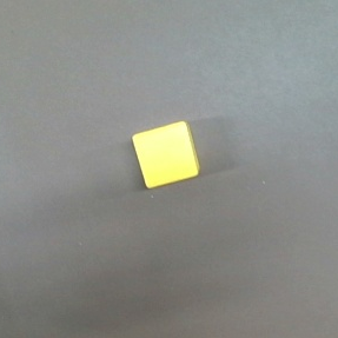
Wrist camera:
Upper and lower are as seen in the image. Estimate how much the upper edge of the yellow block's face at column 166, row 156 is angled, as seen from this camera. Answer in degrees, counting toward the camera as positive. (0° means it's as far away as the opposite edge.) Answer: 3
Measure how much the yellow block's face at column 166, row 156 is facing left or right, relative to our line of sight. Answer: Left by 5°.
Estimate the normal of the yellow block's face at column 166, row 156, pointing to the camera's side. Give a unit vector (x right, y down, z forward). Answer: x=-0.08, y=0.09, z=-0.99
